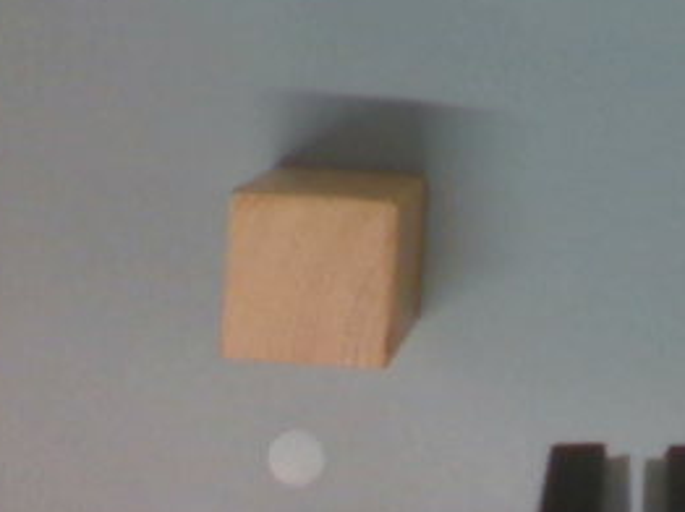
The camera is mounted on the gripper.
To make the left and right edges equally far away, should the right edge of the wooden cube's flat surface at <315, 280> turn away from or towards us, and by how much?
turn it 14 degrees away from us
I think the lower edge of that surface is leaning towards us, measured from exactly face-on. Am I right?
no
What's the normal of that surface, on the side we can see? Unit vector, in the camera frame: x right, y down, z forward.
[-0.23, 0.19, -0.95]
